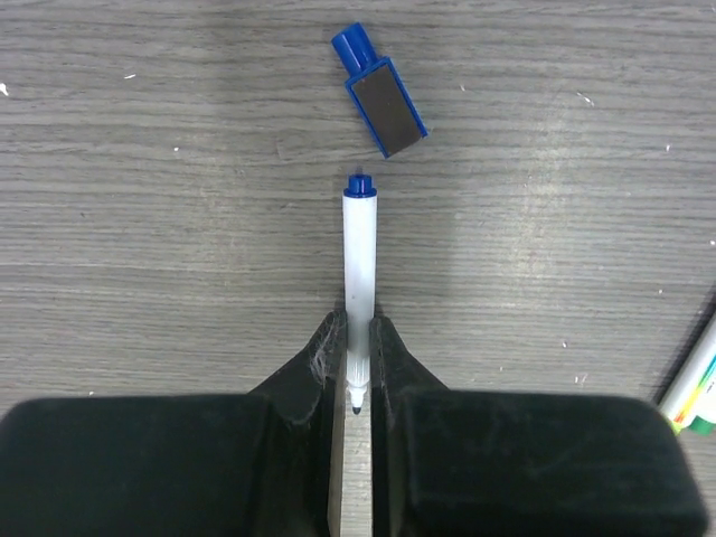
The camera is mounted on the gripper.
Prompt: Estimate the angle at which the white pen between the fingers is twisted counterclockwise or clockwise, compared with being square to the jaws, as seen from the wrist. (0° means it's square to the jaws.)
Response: 0°.

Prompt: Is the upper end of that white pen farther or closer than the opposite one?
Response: Closer.

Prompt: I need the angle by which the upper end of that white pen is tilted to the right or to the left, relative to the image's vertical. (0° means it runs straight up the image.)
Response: 1° to the right.

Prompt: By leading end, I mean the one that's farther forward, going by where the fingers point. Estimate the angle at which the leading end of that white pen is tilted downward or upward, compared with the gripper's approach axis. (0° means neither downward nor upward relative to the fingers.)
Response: 68° upward.

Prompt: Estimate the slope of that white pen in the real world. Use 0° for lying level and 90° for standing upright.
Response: 4°.

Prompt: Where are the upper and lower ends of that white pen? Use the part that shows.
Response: (362, 173) and (357, 413)

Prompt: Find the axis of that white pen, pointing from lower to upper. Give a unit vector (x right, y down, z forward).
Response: [0.01, -0.88, -0.47]

